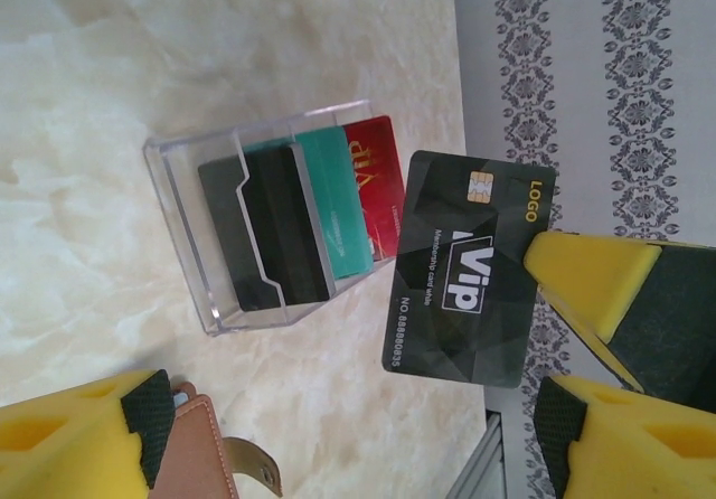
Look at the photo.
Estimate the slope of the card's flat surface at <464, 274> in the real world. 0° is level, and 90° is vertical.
59°
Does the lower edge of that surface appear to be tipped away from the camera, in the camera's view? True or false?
true
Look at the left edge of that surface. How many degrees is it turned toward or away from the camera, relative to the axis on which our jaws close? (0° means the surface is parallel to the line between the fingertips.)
2° away
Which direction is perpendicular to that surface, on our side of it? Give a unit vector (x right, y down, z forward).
[-0.03, 0.09, -1.00]
